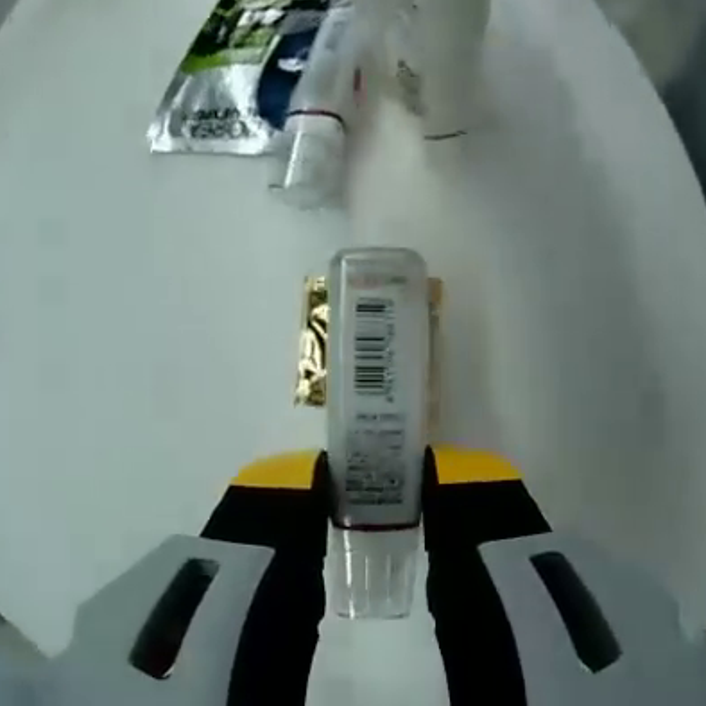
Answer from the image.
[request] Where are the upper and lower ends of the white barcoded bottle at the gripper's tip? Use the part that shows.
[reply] column 372, row 249 and column 375, row 617
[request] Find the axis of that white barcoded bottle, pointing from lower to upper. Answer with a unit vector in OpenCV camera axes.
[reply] [-0.01, -1.00, -0.05]
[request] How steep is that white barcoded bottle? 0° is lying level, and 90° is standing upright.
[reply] 2°.
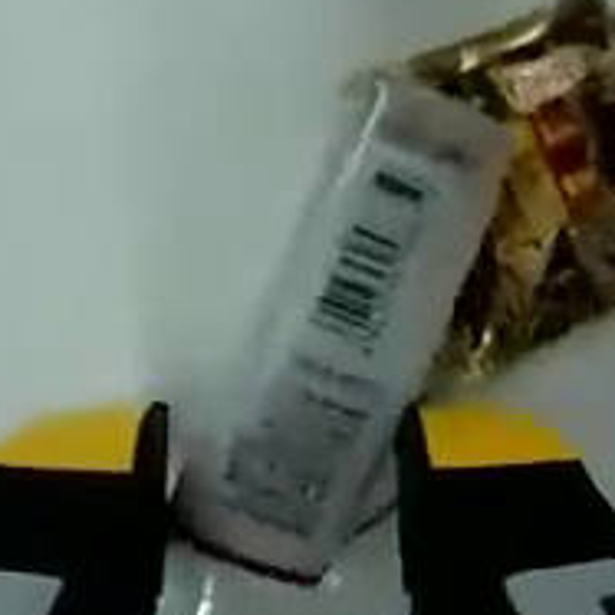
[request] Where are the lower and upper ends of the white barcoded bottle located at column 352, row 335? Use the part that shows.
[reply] column 240, row 563 and column 449, row 98
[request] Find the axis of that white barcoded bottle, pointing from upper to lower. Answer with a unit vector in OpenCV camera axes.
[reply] [-0.40, 0.91, 0.09]
